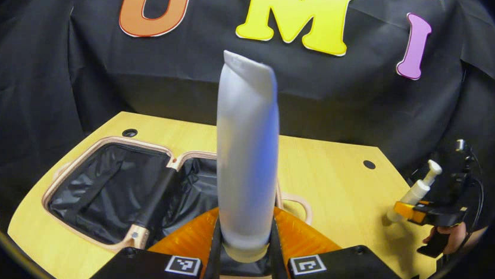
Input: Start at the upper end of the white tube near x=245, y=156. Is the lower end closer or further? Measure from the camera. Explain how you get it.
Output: Ends: lower x=244, y=262; upper x=247, y=50
Axis, upper to lower (right, down, forward): [-0.01, 0.96, 0.26]
Result: Further.
